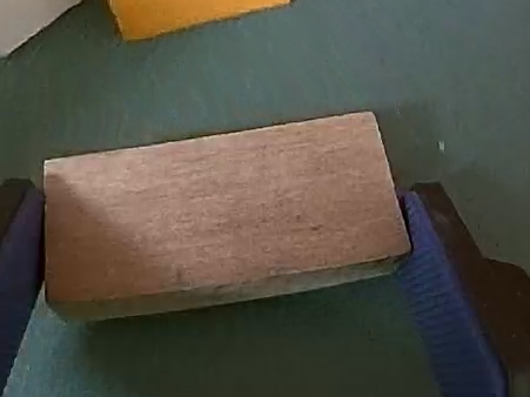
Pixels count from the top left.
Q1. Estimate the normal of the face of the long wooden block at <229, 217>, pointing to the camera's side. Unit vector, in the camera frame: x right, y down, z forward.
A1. (-0.02, -0.36, -0.93)

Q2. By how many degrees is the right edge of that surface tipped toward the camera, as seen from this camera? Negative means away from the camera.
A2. 4

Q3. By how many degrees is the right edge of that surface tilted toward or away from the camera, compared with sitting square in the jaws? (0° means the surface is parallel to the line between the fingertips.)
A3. Toward by 4°

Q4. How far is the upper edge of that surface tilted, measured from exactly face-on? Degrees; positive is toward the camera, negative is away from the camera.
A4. -20

